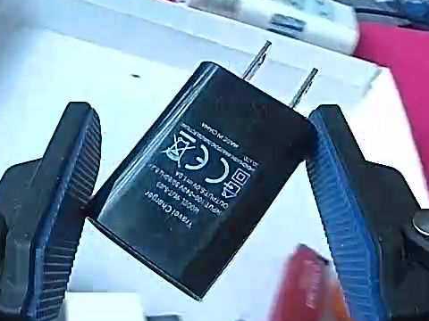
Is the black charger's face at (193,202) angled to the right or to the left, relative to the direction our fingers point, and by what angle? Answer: to the right by 5 deg
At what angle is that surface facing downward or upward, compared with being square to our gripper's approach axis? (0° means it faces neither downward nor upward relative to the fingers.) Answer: upward by 41 deg
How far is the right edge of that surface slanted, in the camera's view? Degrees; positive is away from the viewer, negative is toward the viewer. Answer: 4
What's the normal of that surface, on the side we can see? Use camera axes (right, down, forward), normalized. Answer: x=0.11, y=-0.13, z=-0.98
